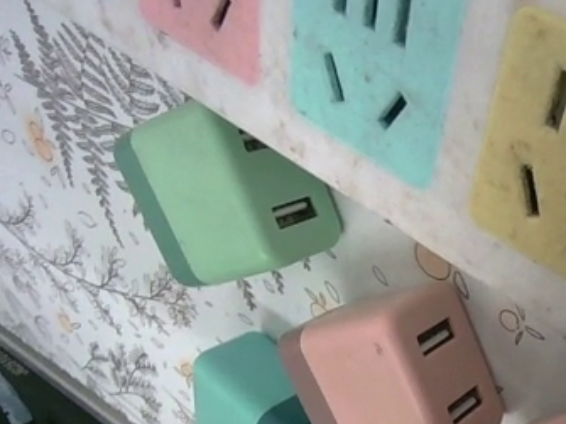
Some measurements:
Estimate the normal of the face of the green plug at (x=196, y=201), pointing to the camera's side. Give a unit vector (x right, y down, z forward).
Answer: [-0.73, 0.28, -0.62]
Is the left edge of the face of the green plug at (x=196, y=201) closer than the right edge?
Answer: No
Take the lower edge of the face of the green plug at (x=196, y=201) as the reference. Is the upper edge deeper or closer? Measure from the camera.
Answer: Closer
